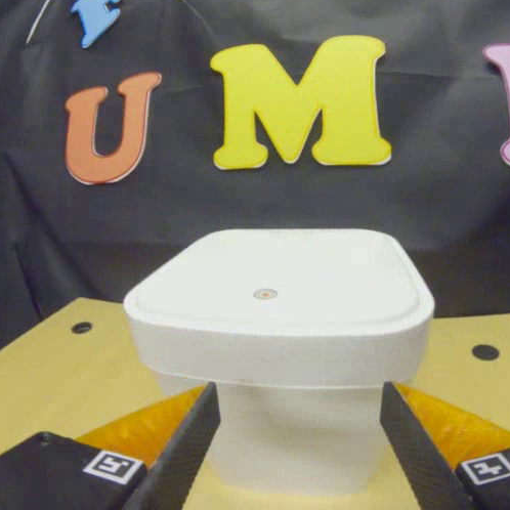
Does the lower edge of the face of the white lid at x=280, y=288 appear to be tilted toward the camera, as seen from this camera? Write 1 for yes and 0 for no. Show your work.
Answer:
Normal (right, down, forward): x=-0.07, y=-0.94, z=-0.34
Result: 1
